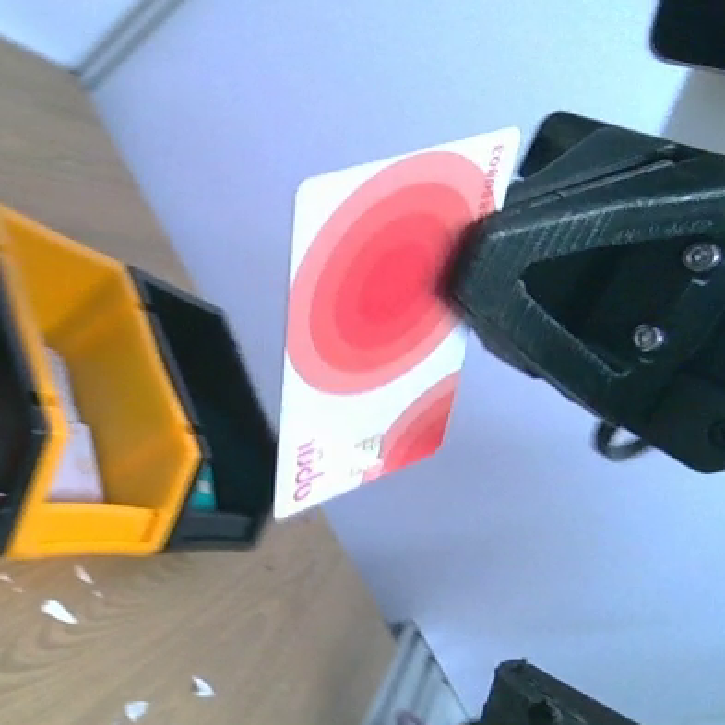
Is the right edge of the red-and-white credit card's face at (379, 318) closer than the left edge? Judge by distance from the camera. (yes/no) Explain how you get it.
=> Normal (right, down, forward): [0.65, 0.45, -0.61]
Result: no
